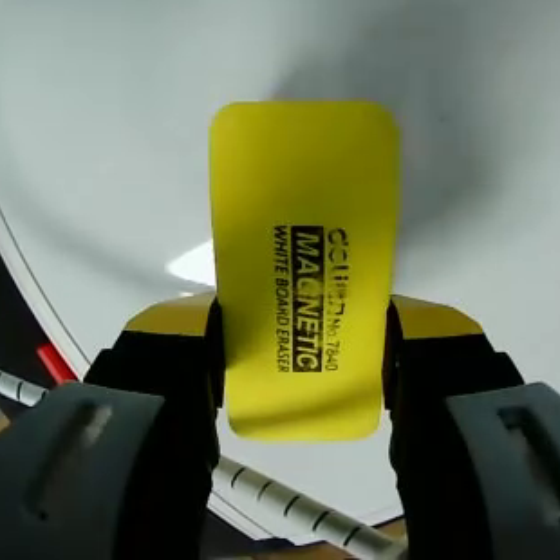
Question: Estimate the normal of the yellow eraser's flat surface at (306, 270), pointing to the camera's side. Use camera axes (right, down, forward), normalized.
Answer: (-0.07, 0.36, -0.93)

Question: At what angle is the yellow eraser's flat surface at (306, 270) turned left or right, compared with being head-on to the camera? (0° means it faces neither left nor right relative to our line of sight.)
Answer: 0°

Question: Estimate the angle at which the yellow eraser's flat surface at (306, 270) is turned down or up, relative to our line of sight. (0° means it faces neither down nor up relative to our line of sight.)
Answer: 20° down

